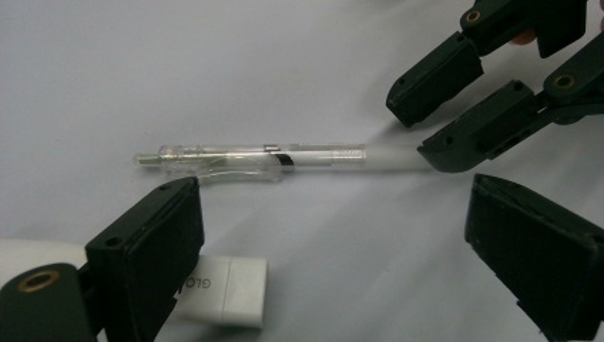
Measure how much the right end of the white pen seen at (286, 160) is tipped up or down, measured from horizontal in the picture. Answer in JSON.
{"direction": "up", "degrees": 2}
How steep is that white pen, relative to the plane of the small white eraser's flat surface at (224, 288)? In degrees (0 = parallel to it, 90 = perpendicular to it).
0°.
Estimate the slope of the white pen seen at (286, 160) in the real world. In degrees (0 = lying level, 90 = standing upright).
0°.
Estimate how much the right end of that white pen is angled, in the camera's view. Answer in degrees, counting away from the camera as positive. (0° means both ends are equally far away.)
2
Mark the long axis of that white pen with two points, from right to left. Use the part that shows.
(430, 155) and (134, 165)
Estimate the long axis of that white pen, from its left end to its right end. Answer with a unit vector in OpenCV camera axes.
(1.00, -0.04, 0.08)
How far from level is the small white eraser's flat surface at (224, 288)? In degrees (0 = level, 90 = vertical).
1°.
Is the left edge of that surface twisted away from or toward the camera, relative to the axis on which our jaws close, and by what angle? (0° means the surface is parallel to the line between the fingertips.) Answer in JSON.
{"direction": "toward", "degrees": 3}
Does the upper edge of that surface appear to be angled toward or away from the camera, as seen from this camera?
Away.
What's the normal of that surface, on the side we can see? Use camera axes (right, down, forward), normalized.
(0.06, -0.49, -0.87)
